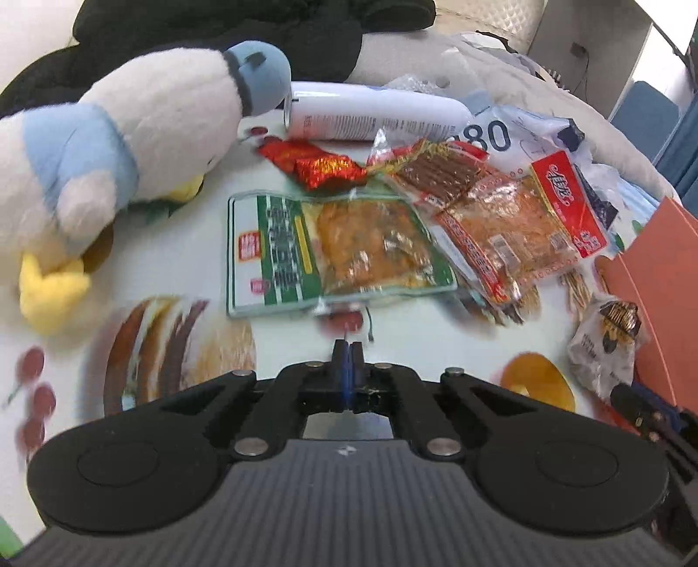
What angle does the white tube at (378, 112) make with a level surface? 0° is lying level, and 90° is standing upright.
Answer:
3°
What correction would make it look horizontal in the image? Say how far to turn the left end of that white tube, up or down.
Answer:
turn it 4° down
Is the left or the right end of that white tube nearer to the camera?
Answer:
left
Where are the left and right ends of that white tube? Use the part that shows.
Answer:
(284, 111) and (471, 122)
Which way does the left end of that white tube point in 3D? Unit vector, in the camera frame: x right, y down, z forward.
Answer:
(-0.96, 0.11, -0.25)
